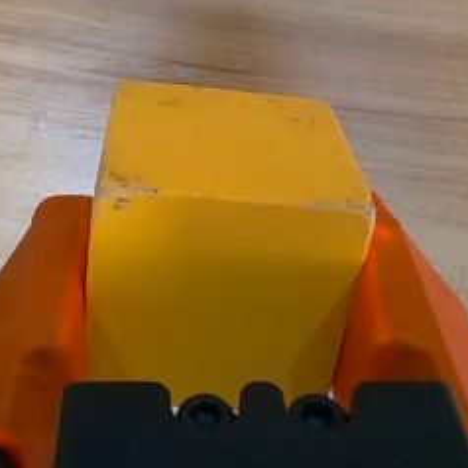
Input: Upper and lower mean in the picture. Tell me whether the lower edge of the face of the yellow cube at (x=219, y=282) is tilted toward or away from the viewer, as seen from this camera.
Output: Away
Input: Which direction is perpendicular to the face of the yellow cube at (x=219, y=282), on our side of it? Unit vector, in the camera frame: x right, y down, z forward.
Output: [0.07, 0.49, -0.87]
